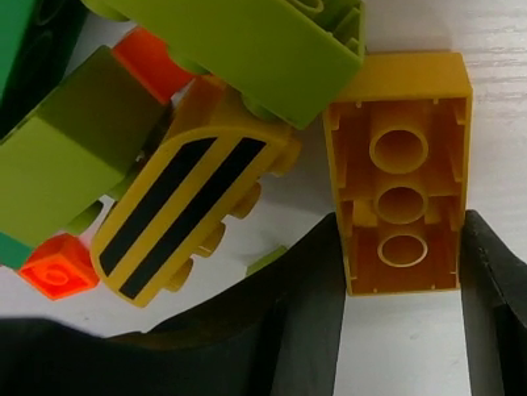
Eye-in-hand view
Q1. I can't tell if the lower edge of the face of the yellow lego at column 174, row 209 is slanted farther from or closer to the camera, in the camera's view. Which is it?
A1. farther from the camera

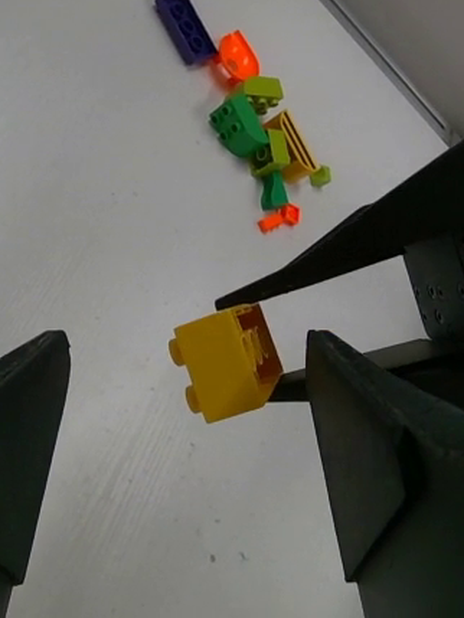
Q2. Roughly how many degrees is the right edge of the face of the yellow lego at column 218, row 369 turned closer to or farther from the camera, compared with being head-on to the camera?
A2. 10° closer to the camera

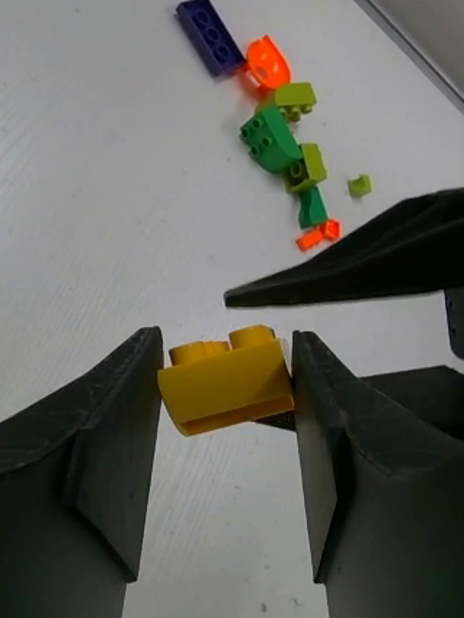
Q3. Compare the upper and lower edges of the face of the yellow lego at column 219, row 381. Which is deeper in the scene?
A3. the lower edge

